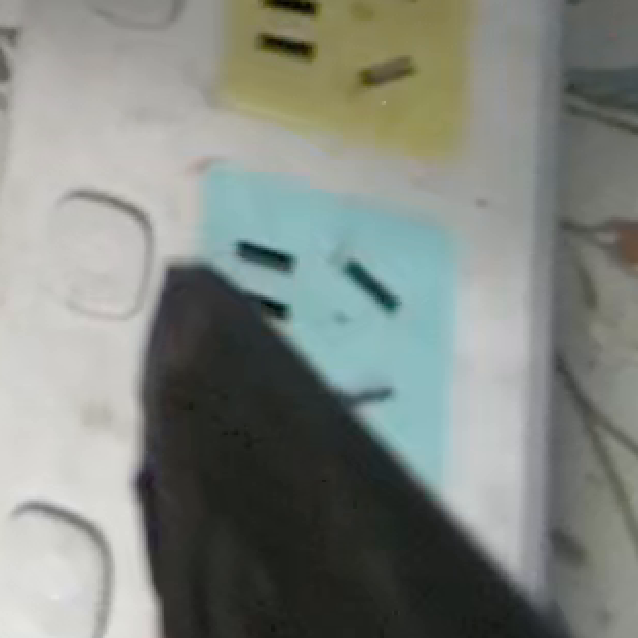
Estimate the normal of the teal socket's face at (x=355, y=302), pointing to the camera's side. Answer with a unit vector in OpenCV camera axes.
(-0.09, -0.02, -1.00)

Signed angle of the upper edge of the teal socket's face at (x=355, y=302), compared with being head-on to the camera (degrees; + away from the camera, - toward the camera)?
2

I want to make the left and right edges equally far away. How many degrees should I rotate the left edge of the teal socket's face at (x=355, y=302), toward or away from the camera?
Turn it 4 deg toward the camera

